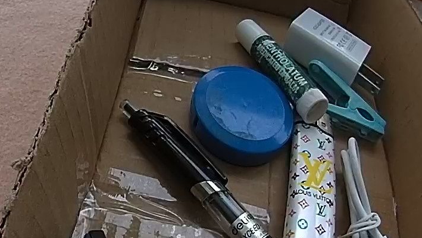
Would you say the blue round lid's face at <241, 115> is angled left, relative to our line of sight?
no

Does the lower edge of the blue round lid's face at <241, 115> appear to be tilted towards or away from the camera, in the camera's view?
towards

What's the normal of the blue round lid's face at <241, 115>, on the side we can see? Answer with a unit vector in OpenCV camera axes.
x=0.21, y=-0.60, z=-0.77

